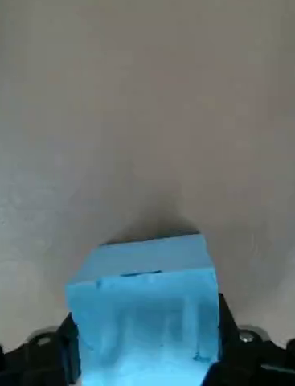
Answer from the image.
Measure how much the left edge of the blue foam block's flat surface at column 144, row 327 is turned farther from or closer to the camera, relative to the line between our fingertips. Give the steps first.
Normal (right, down, forward): x=-0.08, y=0.07, z=-0.99
Line between the fingertips: x=1.00, y=-0.01, z=-0.08
Result: 0°
